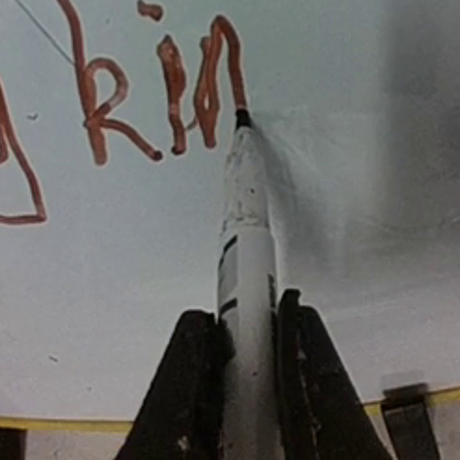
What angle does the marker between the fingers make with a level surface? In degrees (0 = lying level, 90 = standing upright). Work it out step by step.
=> Ends: lower [250, 459]; upper [245, 110]
Axis, upper to lower (right, down, forward): [-0.02, 0.56, -0.83]
Up: [-0.29, -0.31, -0.90]
Result: 35 degrees
